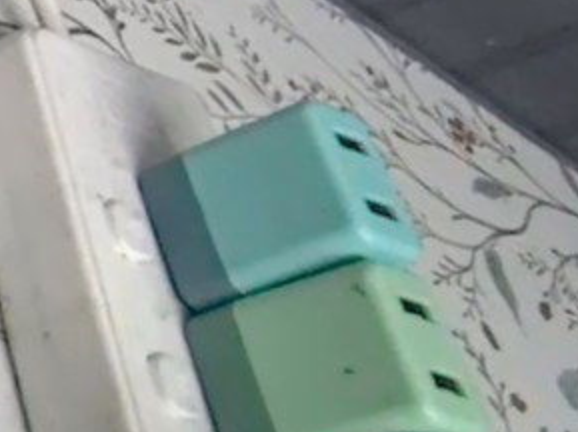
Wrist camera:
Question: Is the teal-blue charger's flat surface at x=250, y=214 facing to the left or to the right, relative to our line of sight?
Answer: left

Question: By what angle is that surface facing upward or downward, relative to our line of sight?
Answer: 13° up

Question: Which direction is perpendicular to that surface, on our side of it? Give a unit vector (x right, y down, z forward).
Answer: x=-0.49, y=-0.20, z=-0.85

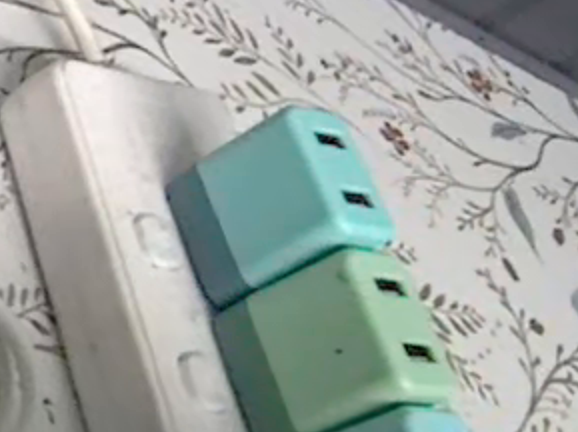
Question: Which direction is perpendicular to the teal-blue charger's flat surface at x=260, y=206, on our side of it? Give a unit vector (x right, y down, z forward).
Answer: x=-0.57, y=-0.09, z=-0.82

